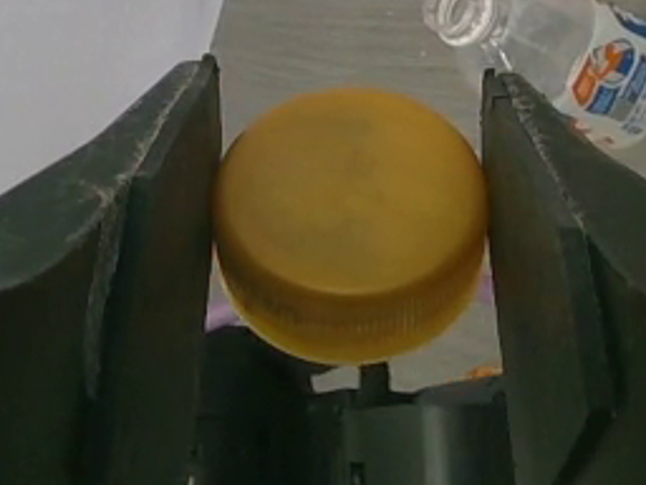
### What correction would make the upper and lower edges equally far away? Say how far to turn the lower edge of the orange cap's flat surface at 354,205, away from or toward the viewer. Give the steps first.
Normal (right, down, forward): (-0.03, -0.54, -0.84)
Result: turn it away from the viewer by 35 degrees

